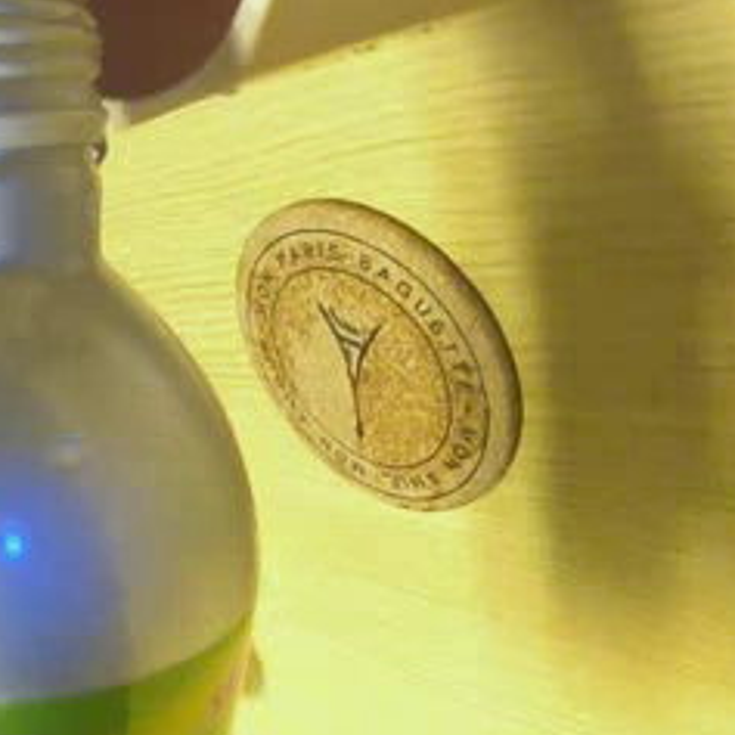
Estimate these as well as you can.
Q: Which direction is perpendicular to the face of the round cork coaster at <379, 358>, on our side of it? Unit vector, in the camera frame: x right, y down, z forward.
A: x=-0.63, y=0.48, z=-0.62
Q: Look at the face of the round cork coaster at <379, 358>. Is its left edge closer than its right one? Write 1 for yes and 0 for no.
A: 0
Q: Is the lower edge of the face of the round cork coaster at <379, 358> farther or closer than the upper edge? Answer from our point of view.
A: Farther.
